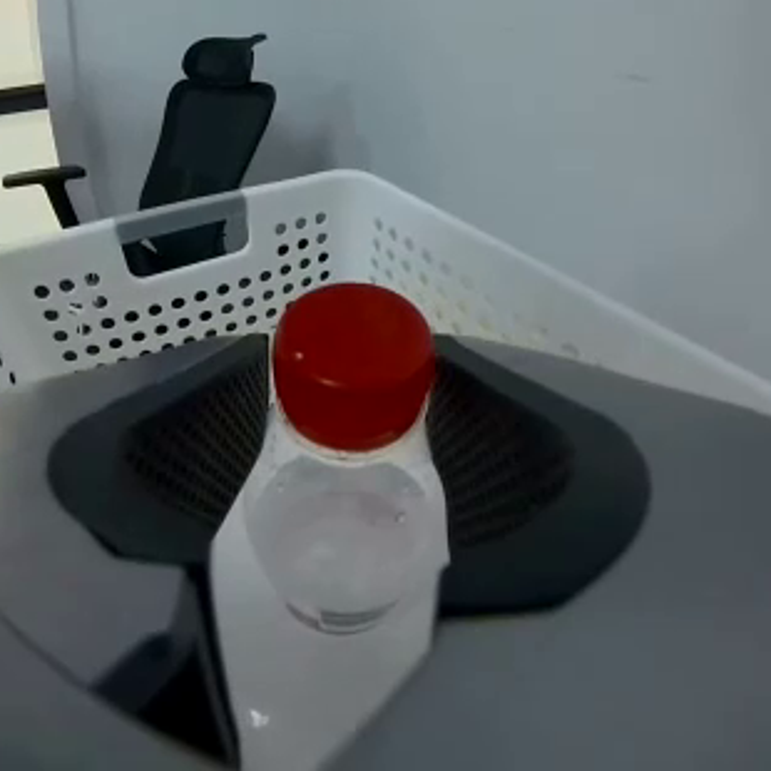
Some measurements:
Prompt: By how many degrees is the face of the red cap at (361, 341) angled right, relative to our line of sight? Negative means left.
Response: 2

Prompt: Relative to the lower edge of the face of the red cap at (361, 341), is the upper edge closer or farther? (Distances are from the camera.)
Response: Farther.

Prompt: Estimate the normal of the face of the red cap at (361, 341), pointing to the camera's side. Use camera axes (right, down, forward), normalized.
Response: [0.08, -0.30, -0.95]

